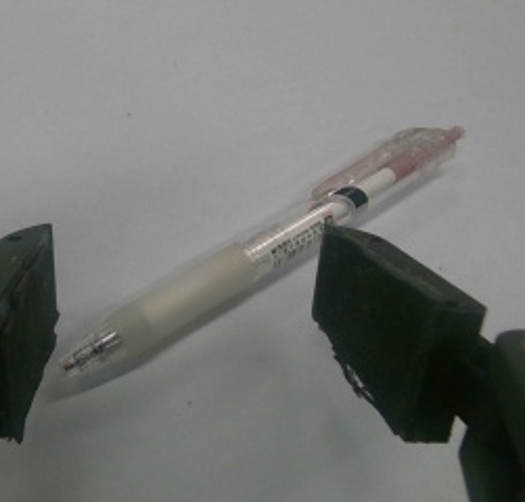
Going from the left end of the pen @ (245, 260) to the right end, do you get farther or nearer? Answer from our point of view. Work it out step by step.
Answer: Ends: right (458, 124); left (66, 374)
Axis, left to right (right, down, forward): x=0.70, y=-0.46, z=0.55
Result: Farther.
